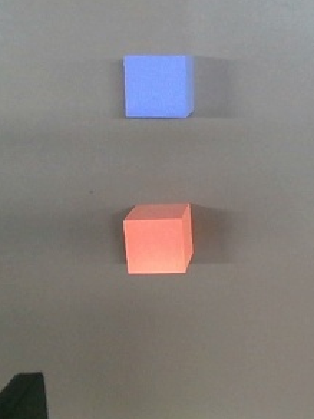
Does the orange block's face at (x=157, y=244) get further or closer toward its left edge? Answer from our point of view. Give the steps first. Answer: Normal (right, down, forward): x=-0.20, y=0.28, z=-0.94
Result: Further.
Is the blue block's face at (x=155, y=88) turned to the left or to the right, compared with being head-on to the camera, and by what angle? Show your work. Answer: Normal (right, down, forward): x=-0.20, y=0.29, z=-0.94
Result: Left by 12 deg.
